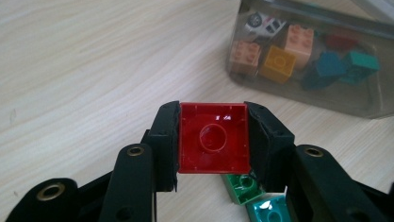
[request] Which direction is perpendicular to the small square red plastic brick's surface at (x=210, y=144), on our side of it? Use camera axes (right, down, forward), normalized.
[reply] x=0.02, y=-0.30, z=-0.95
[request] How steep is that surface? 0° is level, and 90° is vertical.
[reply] 5°
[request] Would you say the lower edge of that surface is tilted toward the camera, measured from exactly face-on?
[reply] Yes
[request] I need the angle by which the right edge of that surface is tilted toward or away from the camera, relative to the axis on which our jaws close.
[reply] Away by 1°
